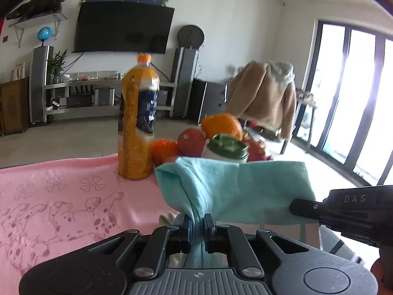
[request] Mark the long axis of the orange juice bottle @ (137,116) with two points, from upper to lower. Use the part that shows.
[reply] (146,54) and (134,179)
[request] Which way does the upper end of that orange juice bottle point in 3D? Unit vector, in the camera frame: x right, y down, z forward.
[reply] x=0.19, y=-0.92, z=-0.35
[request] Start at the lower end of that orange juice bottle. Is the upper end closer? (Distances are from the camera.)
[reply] yes
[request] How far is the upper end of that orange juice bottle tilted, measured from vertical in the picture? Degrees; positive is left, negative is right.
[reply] -6
